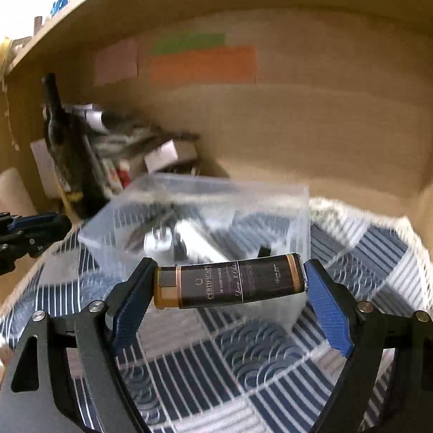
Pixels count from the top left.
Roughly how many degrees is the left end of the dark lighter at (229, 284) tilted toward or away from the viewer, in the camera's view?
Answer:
toward by 2°
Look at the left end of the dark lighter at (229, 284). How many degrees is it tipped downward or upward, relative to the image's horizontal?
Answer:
down by 7°
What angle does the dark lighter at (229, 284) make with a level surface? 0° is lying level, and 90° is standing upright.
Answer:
1°
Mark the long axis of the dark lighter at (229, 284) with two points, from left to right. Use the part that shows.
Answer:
(152, 290) and (304, 272)
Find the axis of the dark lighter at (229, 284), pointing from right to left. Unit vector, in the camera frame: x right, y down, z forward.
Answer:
x=-0.99, y=0.10, z=-0.01
